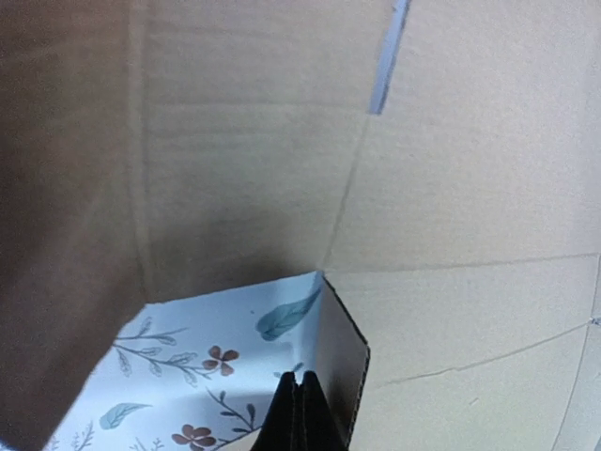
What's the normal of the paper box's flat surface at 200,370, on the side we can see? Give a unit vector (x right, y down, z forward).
x=0.23, y=0.05, z=-0.97
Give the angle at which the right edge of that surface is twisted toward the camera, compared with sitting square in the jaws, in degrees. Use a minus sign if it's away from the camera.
-13
